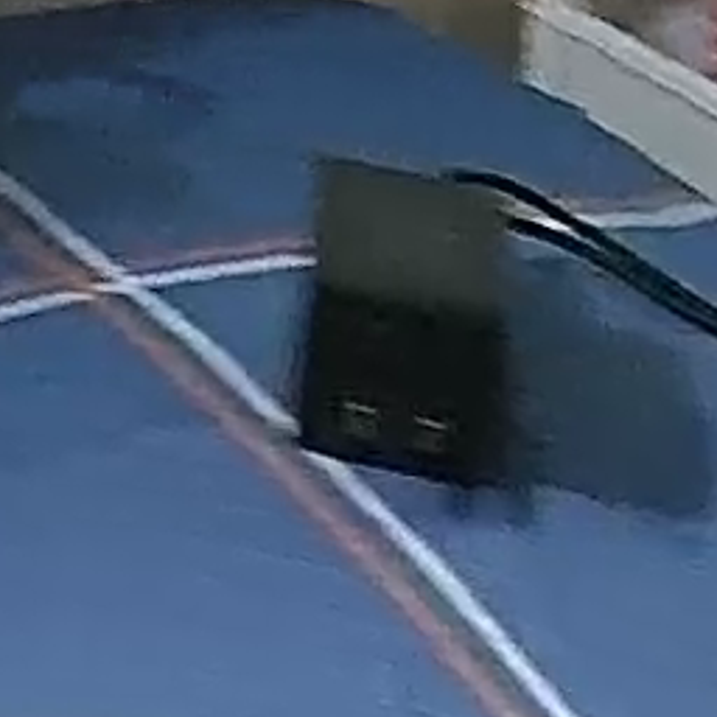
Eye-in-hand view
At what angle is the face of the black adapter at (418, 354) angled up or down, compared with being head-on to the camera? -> 26 degrees down
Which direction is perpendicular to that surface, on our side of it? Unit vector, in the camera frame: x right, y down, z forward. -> [-0.01, 0.44, -0.90]
